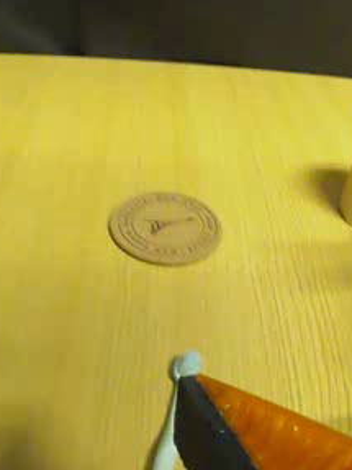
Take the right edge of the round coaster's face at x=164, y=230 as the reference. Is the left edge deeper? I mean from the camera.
nope
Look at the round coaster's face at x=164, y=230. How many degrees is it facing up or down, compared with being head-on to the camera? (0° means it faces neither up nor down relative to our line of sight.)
47° up
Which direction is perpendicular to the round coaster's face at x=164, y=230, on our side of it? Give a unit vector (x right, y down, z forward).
(0.14, -0.72, -0.68)
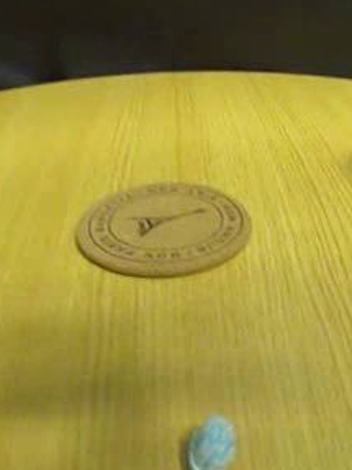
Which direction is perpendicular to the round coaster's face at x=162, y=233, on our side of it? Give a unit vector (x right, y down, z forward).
(-0.03, -0.82, -0.57)
